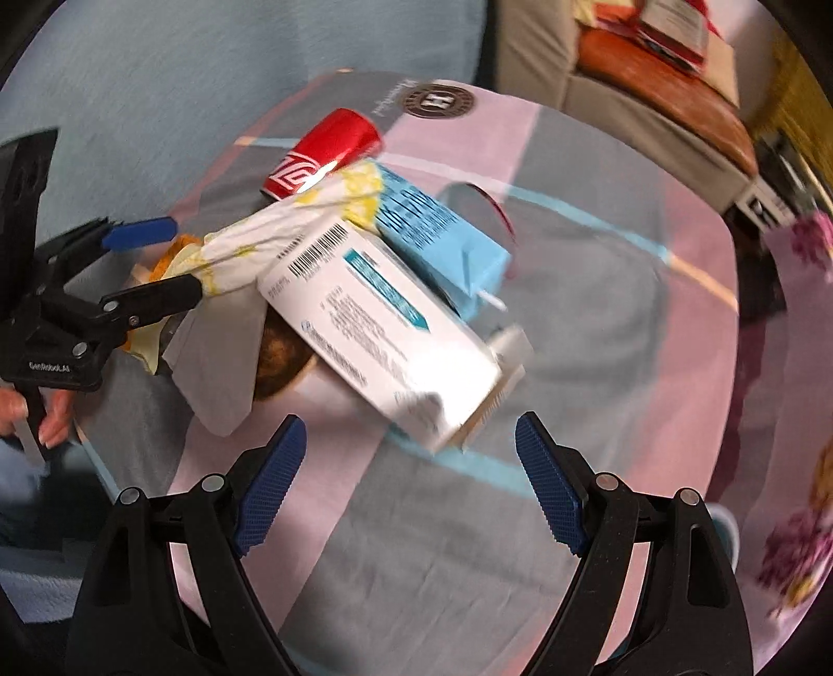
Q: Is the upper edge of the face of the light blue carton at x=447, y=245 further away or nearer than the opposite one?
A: Further away
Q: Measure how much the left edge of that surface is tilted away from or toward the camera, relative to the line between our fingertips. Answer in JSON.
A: {"direction": "away", "degrees": 2}
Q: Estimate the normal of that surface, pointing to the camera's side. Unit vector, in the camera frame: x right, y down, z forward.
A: (-0.02, -0.25, -0.97)
